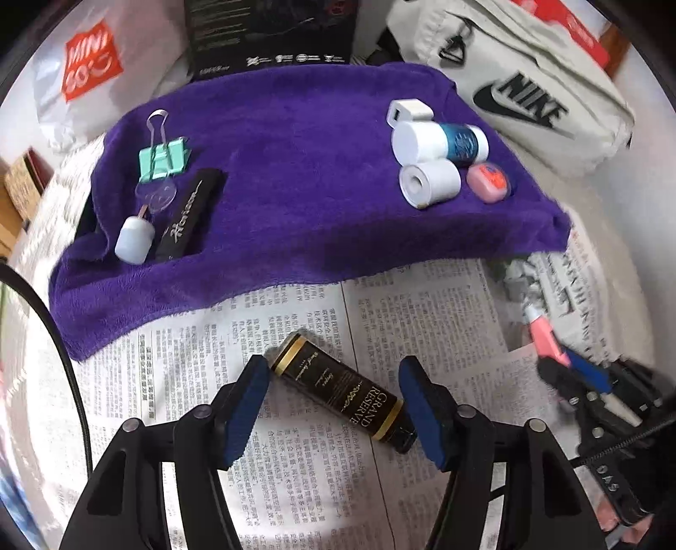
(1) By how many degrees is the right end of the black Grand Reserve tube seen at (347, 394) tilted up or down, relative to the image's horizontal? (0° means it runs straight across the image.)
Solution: down by 34°
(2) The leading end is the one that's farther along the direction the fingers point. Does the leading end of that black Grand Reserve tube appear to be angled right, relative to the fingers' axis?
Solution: no
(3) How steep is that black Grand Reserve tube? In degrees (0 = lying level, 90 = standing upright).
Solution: 2°
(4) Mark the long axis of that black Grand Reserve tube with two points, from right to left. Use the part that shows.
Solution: (417, 438) and (280, 345)
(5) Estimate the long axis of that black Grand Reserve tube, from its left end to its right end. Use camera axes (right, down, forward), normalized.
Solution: [0.82, 0.55, -0.17]
